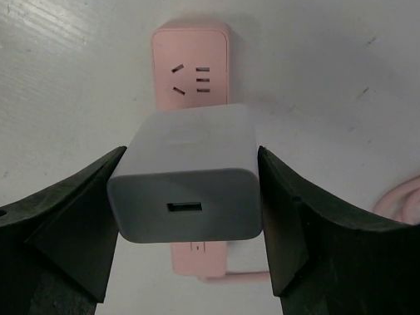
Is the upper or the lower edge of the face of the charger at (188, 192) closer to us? the upper edge
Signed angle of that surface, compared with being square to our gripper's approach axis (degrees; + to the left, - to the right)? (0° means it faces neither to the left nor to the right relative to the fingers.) 4
